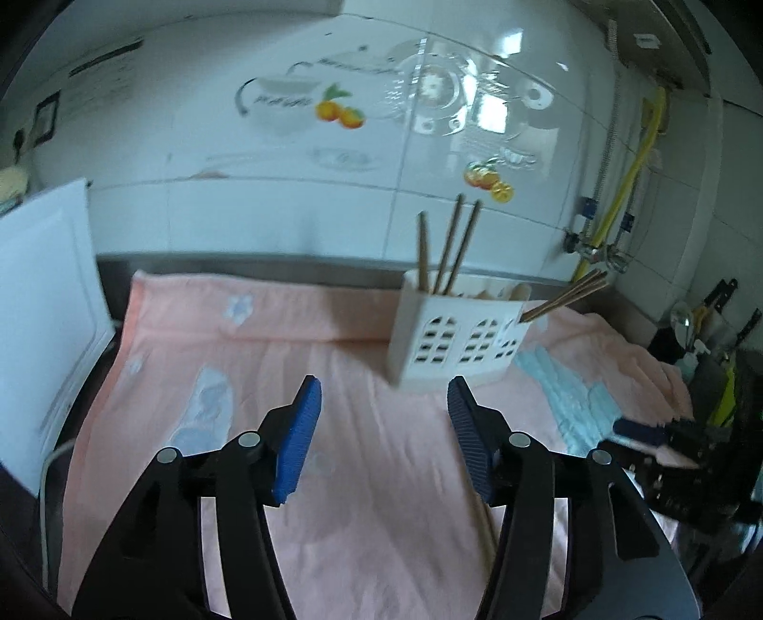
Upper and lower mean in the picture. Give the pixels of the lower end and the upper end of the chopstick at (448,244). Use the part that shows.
(435,294) and (461,193)
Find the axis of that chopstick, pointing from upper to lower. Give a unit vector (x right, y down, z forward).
x=-0.15, y=0.82, z=0.55
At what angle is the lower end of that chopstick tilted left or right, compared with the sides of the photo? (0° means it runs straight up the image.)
Left by 15°.
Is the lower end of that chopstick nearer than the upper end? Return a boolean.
False
